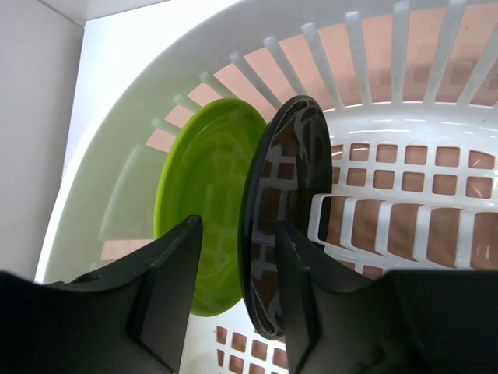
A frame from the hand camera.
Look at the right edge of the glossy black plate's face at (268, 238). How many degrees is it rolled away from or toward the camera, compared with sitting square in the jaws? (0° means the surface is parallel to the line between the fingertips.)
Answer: 65° away from the camera
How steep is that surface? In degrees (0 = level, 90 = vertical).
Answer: 90°
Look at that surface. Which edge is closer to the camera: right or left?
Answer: The left edge
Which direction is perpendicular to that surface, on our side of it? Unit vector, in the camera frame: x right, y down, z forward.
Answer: [0.90, 0.03, -0.43]
